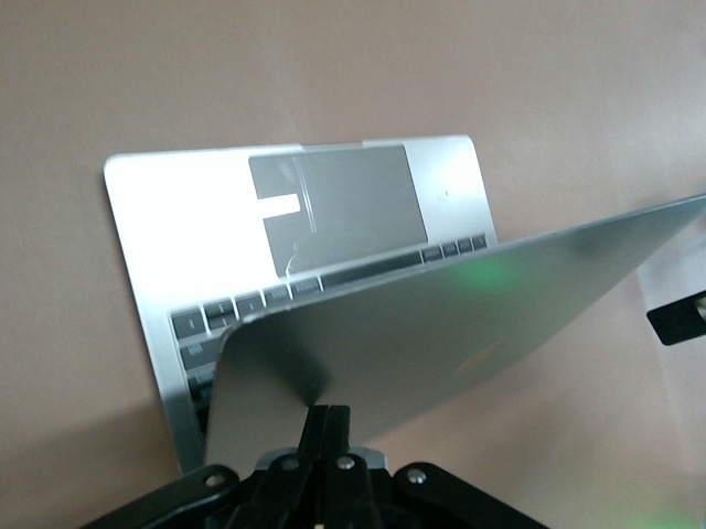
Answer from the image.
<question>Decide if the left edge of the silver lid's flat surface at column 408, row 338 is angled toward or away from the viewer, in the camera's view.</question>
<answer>Toward the viewer</answer>
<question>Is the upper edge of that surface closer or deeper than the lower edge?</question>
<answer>Closer</answer>
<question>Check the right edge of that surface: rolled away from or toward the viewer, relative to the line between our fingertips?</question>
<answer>Away from the viewer</answer>
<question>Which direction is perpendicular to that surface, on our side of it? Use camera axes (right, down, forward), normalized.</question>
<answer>[0.49, 0.71, -0.50]</answer>
